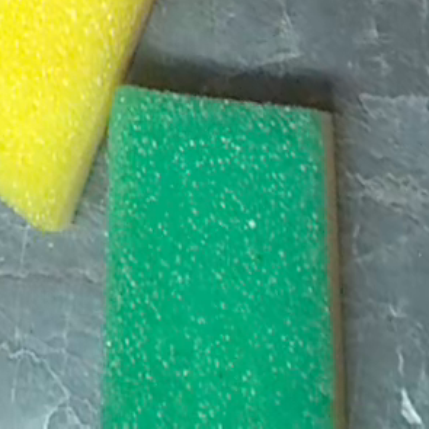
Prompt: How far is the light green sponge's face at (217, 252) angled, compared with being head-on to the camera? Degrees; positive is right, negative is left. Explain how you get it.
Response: Normal (right, down, forward): [-0.20, 0.07, -0.98]
Result: -12

